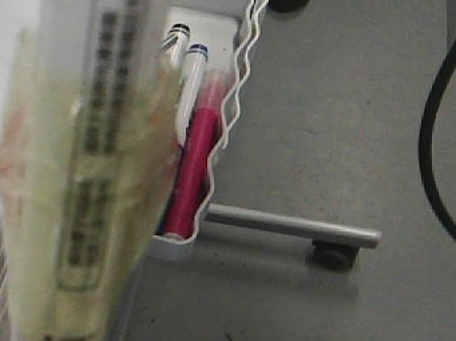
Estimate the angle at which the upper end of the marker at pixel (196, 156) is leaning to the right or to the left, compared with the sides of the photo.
to the right by 15 degrees
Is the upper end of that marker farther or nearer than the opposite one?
farther
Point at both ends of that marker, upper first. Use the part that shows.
(219, 69) and (174, 239)
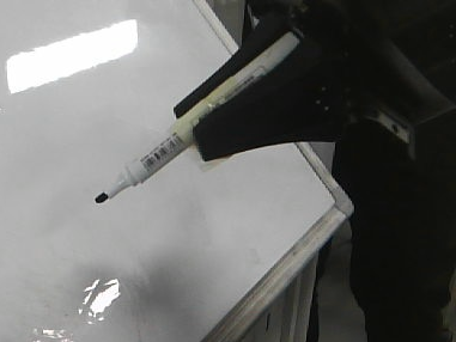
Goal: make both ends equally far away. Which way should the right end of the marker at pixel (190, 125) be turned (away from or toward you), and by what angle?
turn it toward me by 3 degrees
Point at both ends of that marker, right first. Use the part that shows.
(293, 33) and (99, 205)
